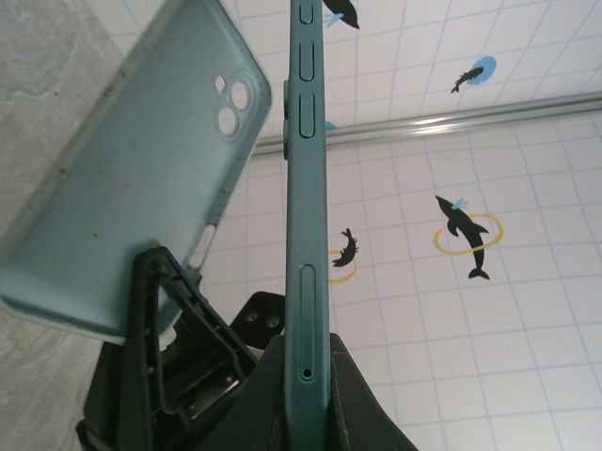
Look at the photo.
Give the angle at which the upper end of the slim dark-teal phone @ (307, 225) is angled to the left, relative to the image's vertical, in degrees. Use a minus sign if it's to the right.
0
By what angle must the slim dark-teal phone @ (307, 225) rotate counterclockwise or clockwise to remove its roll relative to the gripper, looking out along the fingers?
0°
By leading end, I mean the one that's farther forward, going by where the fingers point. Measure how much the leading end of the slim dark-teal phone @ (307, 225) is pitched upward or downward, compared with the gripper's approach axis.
Upward by 46°
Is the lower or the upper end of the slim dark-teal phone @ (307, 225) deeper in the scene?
The upper end
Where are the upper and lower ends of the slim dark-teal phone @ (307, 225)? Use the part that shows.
(305, 0) and (309, 450)
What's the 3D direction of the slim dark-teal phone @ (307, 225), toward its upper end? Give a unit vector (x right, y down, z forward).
x=0.00, y=-0.96, z=0.29
